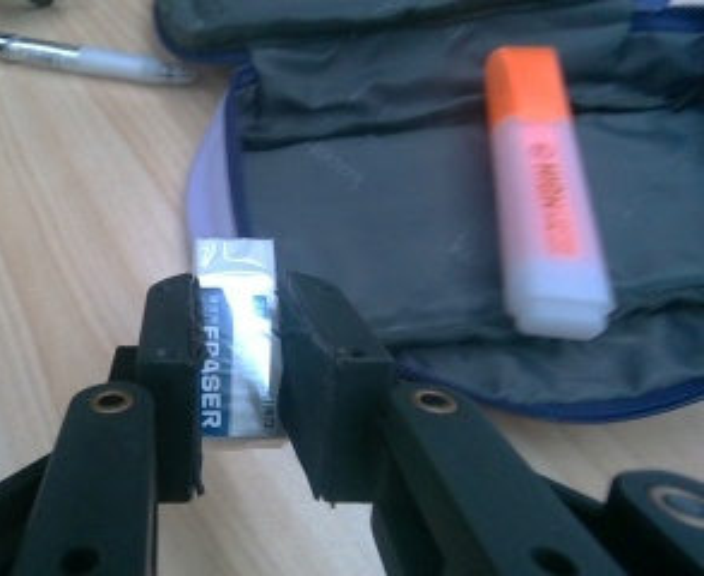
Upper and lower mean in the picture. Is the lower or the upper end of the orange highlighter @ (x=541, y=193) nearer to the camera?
Lower
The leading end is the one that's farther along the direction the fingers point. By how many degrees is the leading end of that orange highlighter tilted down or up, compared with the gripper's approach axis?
43 degrees up
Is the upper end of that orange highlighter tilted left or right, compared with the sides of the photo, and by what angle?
9 degrees left
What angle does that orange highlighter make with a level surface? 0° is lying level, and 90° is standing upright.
0 degrees
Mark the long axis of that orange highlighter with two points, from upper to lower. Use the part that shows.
(x=517, y=42) and (x=564, y=341)
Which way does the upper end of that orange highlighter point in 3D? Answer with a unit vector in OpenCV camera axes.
(0.05, -0.86, 0.52)
